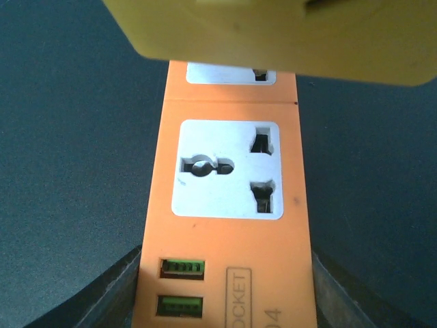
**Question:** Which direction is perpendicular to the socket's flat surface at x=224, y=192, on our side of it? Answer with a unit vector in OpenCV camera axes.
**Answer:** [-0.03, -0.35, -0.94]

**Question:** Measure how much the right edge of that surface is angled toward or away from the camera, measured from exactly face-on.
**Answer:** 1° toward the camera

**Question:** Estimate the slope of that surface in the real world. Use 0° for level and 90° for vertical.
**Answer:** 3°

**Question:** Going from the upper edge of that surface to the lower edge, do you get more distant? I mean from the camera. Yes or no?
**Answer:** no

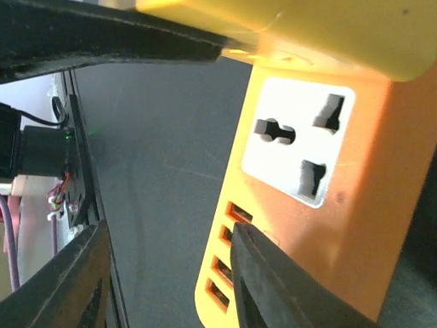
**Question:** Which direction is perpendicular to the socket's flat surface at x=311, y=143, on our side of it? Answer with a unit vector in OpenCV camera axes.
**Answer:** [-0.79, -0.07, -0.61]

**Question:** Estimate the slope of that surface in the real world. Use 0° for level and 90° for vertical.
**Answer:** 0°

